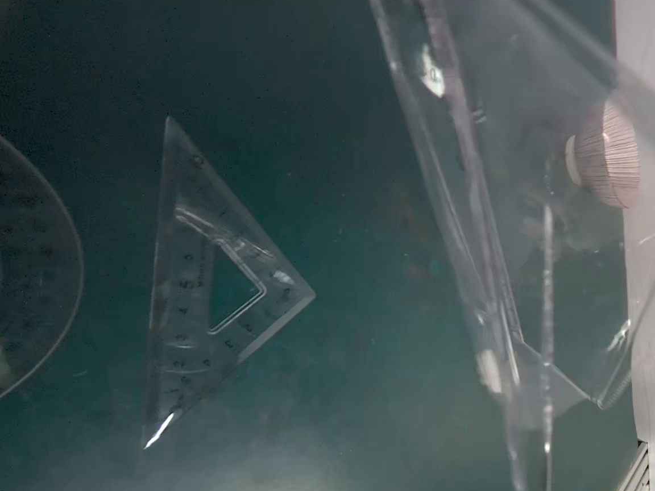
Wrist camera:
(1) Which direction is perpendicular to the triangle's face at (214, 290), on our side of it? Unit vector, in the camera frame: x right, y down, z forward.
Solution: (0.49, -0.10, -0.87)
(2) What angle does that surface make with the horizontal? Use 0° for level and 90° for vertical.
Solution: 0°
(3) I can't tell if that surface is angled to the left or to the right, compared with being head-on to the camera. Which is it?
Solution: to the right
